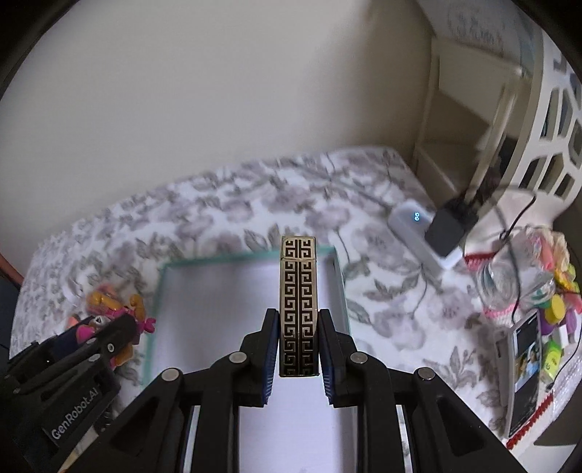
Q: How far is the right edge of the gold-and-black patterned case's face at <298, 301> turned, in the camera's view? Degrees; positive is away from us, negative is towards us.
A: 1
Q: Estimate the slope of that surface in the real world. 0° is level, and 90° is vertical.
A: 13 degrees.
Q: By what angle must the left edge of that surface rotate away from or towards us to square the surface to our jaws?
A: 0 degrees.
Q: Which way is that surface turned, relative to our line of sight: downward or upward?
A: Upward.
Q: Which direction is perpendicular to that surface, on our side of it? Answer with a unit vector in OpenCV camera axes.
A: x=-0.01, y=-0.43, z=-0.90
